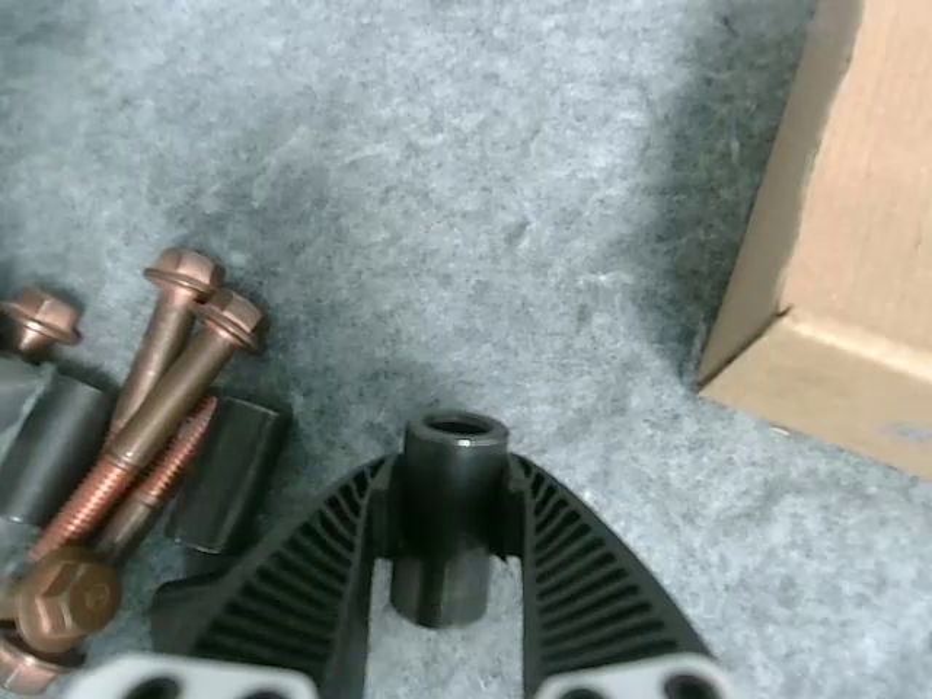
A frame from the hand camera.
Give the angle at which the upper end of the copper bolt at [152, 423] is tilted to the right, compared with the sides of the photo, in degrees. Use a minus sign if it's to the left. 38
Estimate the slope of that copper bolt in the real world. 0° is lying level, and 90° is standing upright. 1 degree.
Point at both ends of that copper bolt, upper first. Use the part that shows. [248, 301] and [42, 565]
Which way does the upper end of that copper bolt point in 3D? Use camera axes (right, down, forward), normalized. (0.54, -0.81, 0.23)
